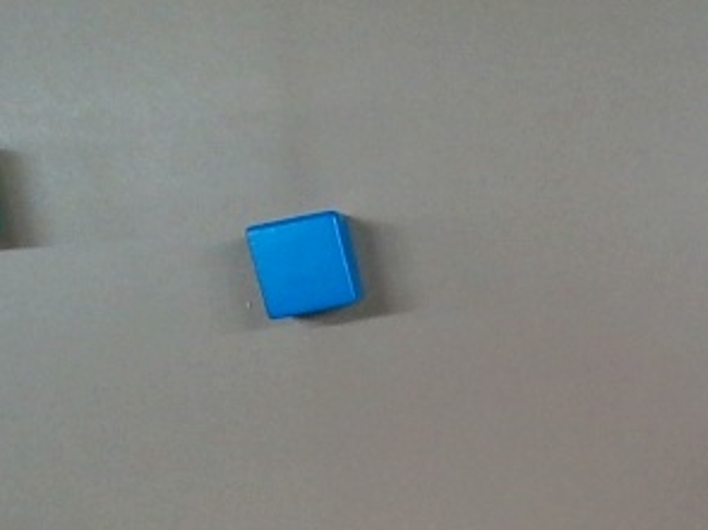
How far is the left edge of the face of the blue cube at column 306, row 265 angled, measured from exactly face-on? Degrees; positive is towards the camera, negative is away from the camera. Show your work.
Normal (right, down, forward): [-0.12, 0.00, -0.99]
Result: -10
